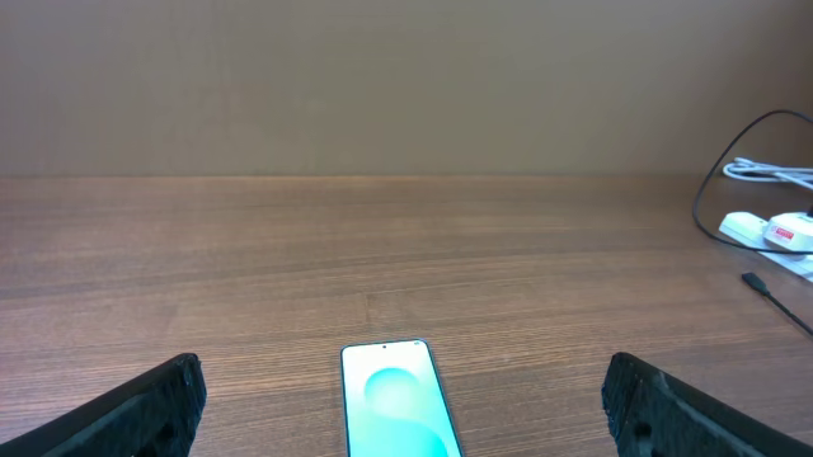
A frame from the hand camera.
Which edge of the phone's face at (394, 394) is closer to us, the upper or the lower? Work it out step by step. Normal (right, down, forward): x=0.06, y=-0.87, z=-0.49
Result: Lower
